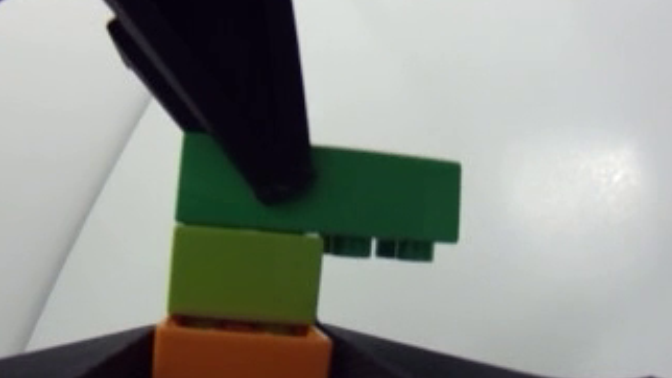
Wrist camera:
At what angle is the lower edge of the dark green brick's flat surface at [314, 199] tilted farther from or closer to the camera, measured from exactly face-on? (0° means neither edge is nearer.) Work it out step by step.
Normal (right, down, forward): (0.21, -0.13, -0.97)
Result: 7 degrees closer
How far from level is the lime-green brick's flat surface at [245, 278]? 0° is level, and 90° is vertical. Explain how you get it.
Normal (right, down, forward): (0.22, -0.11, -0.97)
Up: (-0.55, -0.54, -0.63)
Result: 56 degrees
